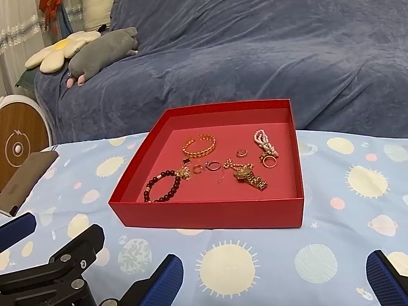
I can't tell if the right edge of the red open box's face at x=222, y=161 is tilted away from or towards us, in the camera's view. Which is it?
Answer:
Towards
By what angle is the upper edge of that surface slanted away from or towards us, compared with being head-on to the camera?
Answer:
Away by 51°
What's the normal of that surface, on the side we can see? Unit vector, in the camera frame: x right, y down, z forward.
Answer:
x=-0.22, y=-0.79, z=-0.58
